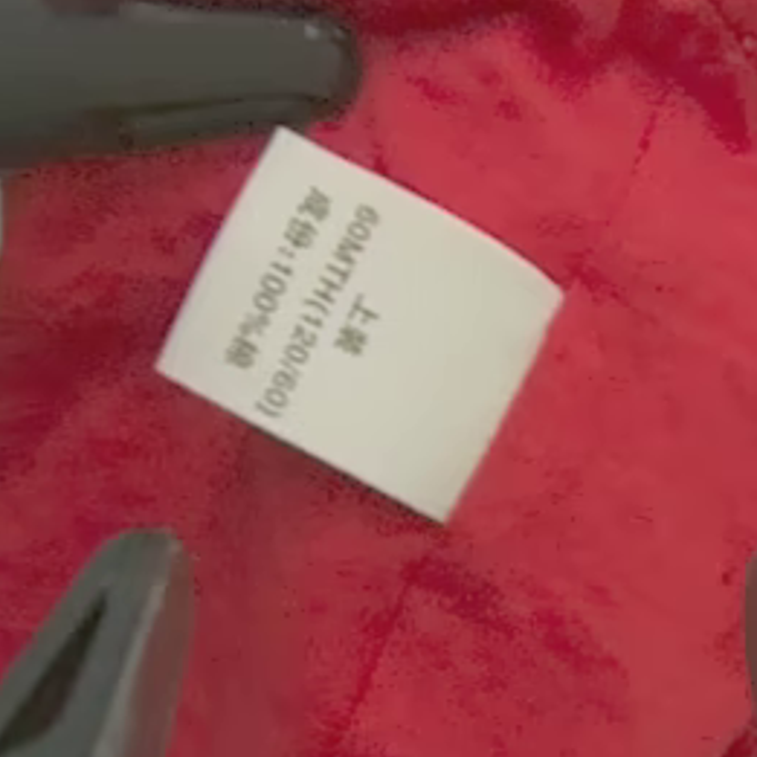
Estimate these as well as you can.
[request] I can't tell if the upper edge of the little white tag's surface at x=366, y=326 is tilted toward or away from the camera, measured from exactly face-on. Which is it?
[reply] Away.
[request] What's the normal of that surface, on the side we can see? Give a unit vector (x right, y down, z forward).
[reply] x=0.15, y=-0.10, z=-0.98
